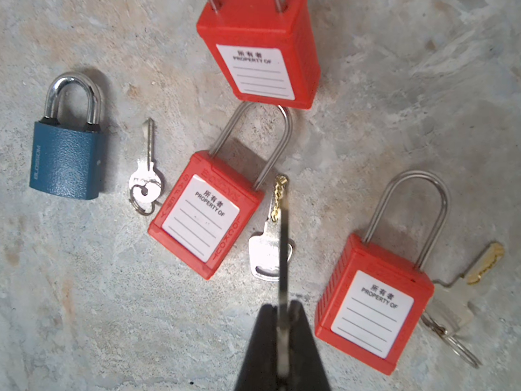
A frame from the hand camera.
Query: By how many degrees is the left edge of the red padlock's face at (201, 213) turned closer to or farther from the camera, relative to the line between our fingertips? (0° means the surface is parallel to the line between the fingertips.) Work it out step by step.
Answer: Normal (right, down, forward): [-0.20, 0.19, -0.96]
Line between the fingertips: [1.00, 0.00, -0.03]
Result: Farther by 10 degrees
